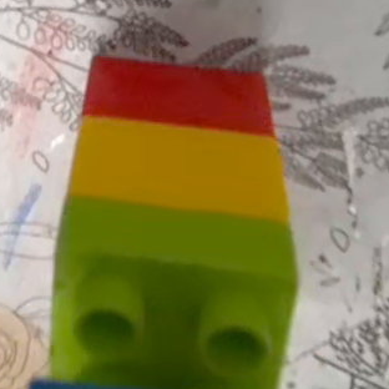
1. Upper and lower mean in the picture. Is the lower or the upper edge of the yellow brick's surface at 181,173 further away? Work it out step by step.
Normal (right, down, forward): (0.14, -0.80, -0.59)
Result: Upper
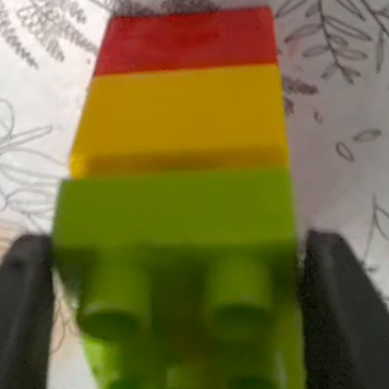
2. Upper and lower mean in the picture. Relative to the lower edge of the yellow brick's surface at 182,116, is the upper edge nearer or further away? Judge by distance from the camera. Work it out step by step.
Normal (right, down, forward): (-0.09, -0.73, -0.68)
Result: Further away
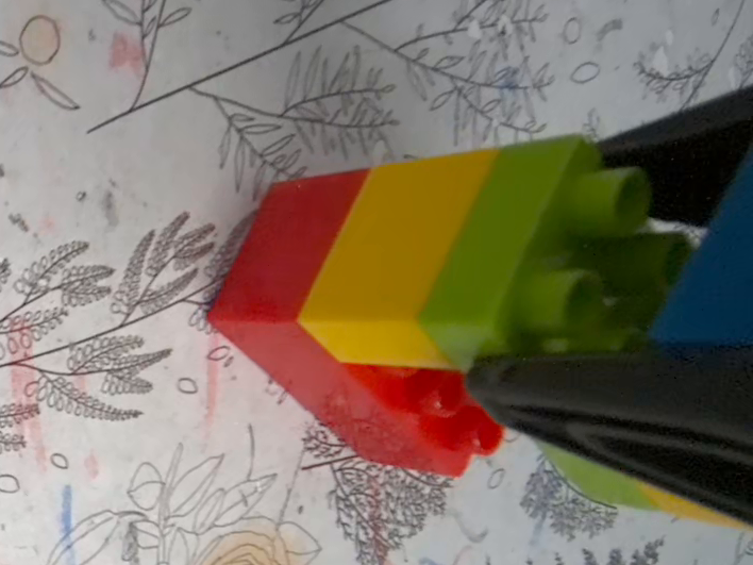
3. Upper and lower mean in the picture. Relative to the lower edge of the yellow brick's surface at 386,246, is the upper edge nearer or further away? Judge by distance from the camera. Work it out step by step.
Normal (right, down, forward): (-0.39, -0.52, -0.76)
Result: Further away
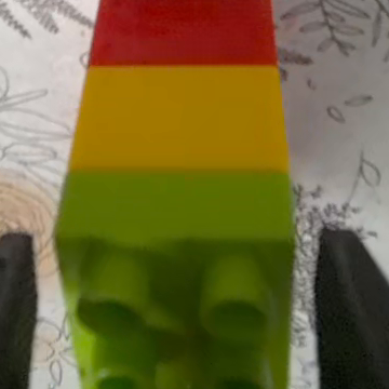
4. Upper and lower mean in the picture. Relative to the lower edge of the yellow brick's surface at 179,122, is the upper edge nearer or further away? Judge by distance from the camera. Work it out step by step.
Normal (right, down, forward): (-0.03, -0.63, -0.78)
Result: Further away
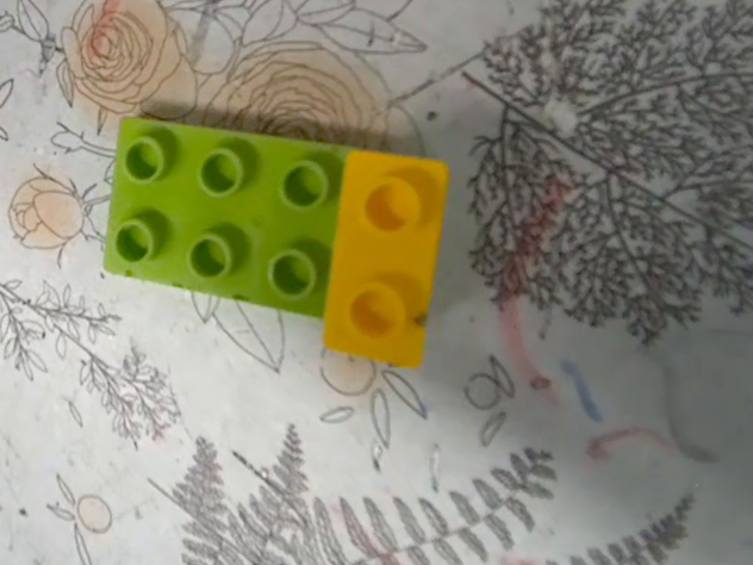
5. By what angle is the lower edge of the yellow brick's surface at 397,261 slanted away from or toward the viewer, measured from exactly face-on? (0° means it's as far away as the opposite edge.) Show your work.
Normal (right, down, forward): (-0.01, 0.12, -0.99)
Result: 6 deg away
